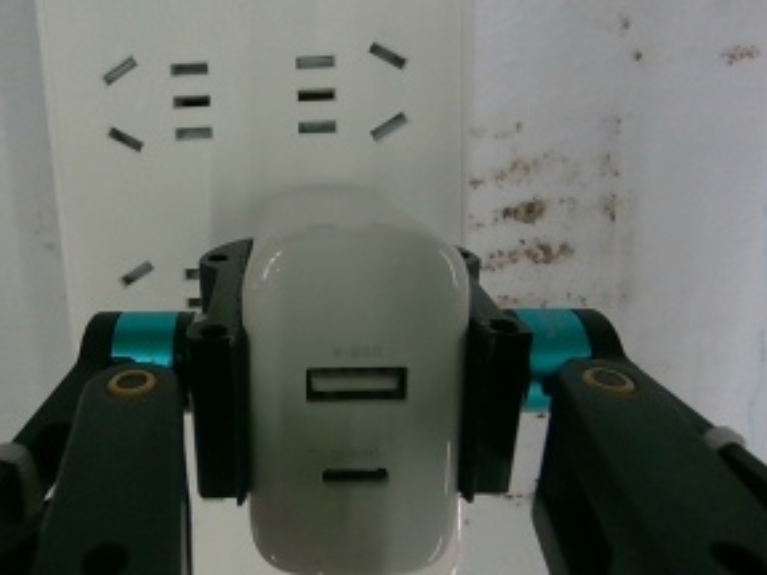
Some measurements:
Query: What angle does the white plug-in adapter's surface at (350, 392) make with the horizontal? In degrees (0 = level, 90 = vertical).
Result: 3 degrees
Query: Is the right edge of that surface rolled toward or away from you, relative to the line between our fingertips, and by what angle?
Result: 1 degree toward me
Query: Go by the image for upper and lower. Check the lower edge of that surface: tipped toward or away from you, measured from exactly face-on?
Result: Away from me
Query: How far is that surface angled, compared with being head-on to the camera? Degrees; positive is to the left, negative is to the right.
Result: -6
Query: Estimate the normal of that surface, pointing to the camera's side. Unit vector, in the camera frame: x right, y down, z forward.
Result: (0.16, 0.25, -0.96)
